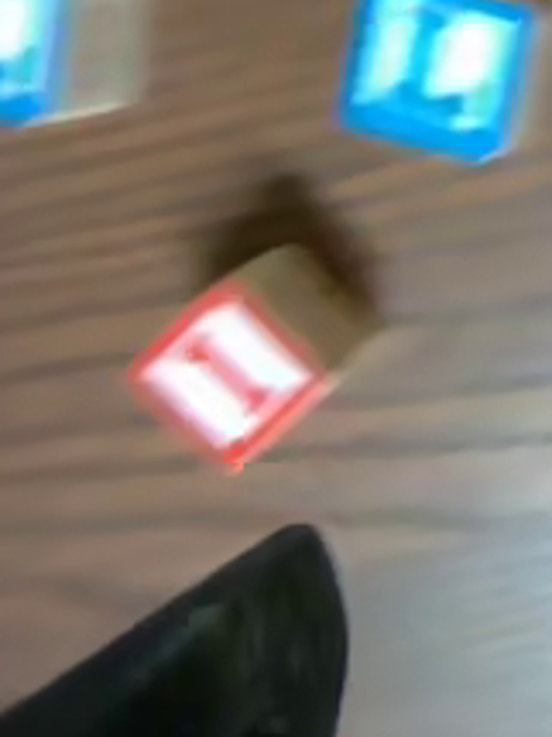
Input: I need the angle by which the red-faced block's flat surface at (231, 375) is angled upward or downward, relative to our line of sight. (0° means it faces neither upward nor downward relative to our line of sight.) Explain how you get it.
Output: Normal (right, down, forward): x=-0.41, y=0.34, z=-0.85
Result: 22° down
